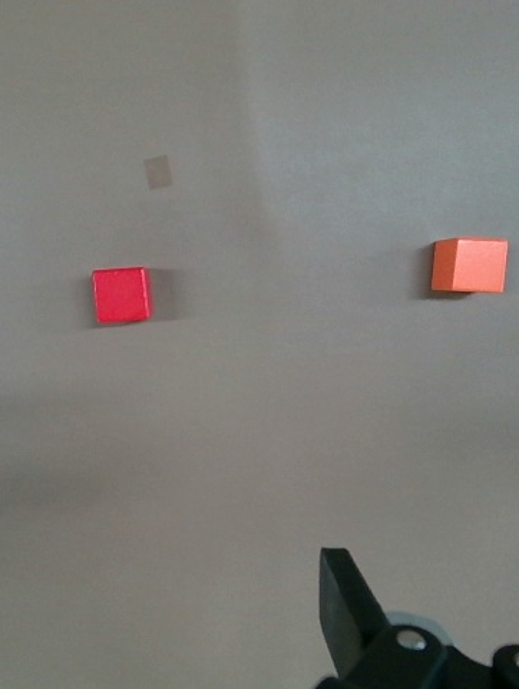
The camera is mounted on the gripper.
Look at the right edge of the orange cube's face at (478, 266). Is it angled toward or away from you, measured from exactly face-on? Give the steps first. Normal (right, down, forward): x=0.09, y=0.12, z=-0.99
Result: Away from me
